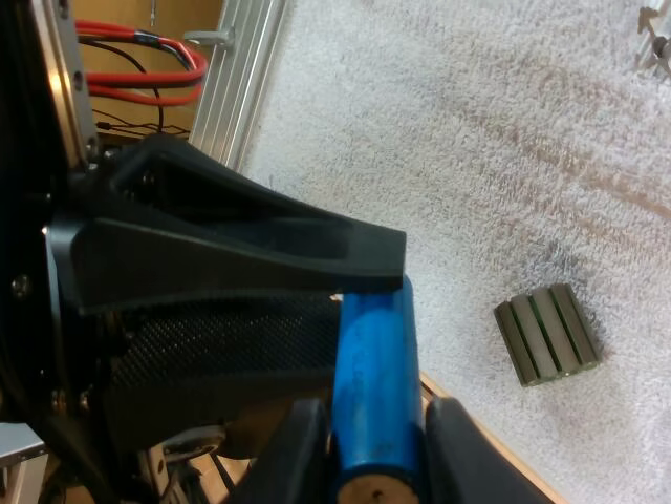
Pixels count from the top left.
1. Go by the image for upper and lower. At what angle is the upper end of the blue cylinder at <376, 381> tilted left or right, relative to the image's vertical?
0 degrees.
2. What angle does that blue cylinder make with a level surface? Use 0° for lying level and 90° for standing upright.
39 degrees.
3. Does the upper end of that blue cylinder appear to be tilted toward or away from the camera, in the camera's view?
Away.
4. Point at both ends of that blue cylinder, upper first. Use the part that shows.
<376, 279> and <377, 490>
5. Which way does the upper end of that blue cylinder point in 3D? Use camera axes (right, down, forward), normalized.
x=0.06, y=-0.37, z=0.93
